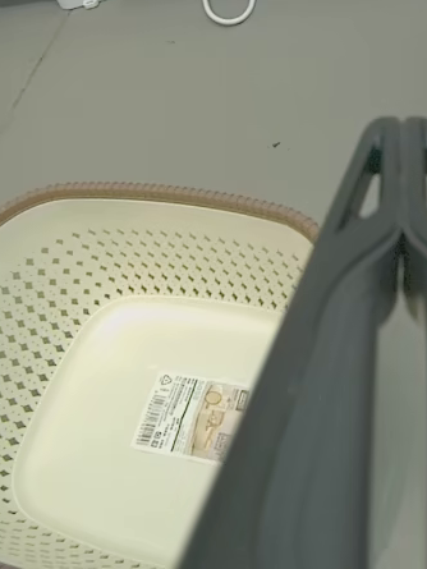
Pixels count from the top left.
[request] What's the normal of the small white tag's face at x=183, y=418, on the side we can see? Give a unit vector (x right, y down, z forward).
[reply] x=-0.38, y=-0.45, z=-0.81
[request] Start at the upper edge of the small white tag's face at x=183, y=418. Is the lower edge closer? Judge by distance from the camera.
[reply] Yes
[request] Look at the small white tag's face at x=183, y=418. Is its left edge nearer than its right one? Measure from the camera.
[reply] No
